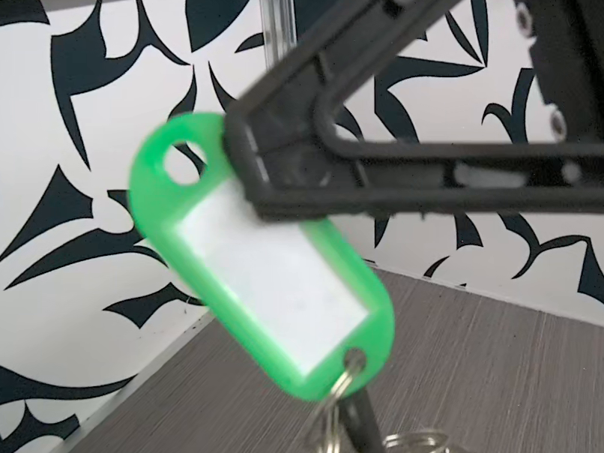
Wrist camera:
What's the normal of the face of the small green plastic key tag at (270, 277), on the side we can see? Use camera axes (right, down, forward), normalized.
x=0.00, y=0.09, z=-1.00
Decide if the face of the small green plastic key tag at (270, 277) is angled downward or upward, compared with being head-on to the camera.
down
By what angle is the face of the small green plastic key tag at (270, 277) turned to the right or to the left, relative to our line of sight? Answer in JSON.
{"direction": "left", "degrees": 4}
